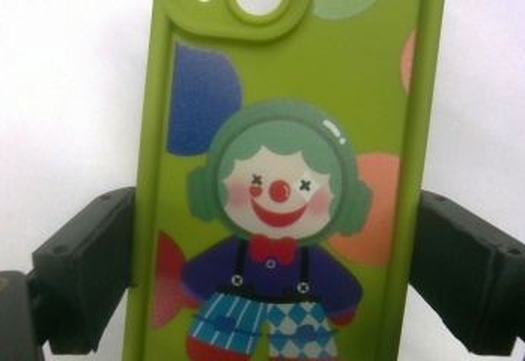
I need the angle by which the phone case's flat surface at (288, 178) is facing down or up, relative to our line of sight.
2 degrees down
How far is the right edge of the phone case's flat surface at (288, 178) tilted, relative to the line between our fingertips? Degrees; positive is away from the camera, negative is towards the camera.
-2
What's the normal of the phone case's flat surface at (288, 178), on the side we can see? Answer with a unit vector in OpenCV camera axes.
[0.04, 0.04, -1.00]
